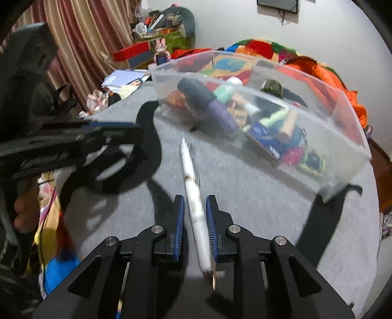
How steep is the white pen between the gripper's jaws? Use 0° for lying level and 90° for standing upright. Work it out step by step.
Ends: lower 212,290; upper 182,137
Axis, upper to lower (right, down, forward): [0.17, 0.72, -0.67]
Up: [-0.04, -0.65, -0.76]
Result: 2°
